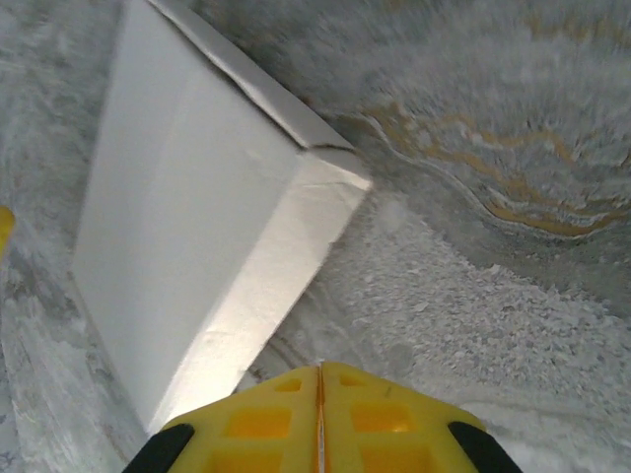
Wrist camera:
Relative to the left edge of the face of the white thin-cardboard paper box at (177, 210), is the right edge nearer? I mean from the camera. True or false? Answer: True.
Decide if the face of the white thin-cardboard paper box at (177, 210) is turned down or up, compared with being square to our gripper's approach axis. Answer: Up.
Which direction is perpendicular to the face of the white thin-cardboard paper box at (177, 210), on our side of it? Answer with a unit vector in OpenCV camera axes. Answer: (-0.63, 0.10, -0.77)
